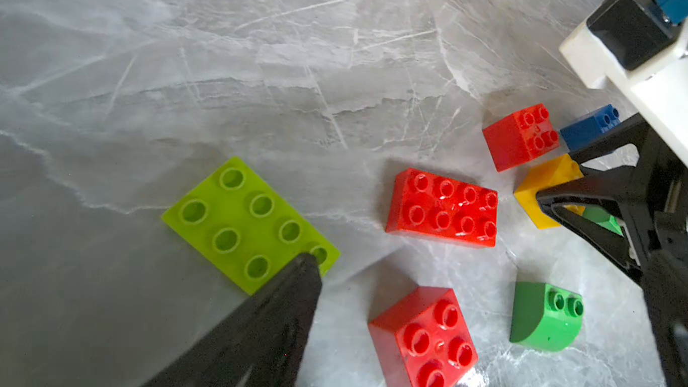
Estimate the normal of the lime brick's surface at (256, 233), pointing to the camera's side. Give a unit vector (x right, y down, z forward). x=0.23, y=-0.16, z=-0.96
